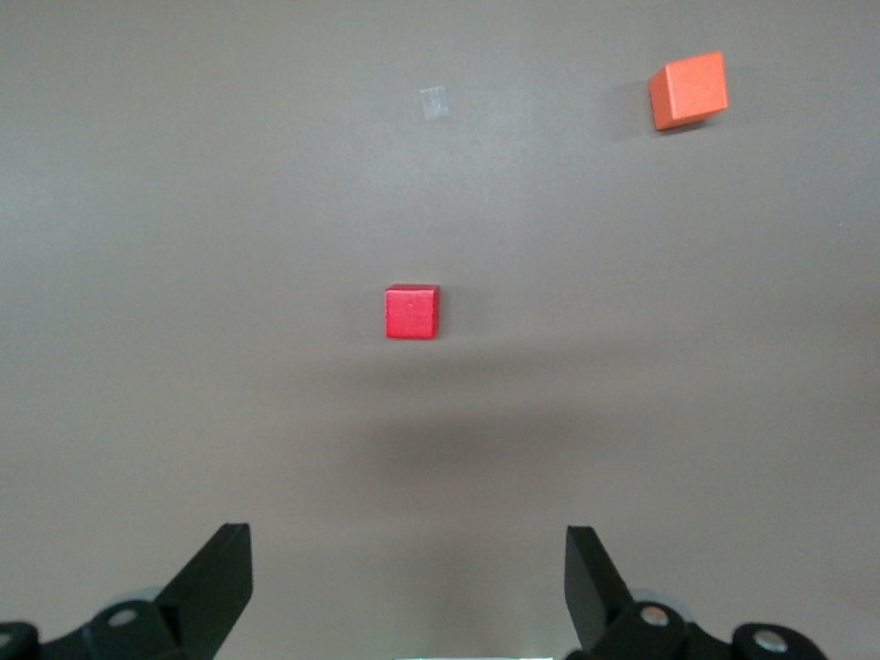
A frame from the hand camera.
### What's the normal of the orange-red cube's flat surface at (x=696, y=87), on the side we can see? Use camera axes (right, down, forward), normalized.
[-0.15, 0.26, -0.96]

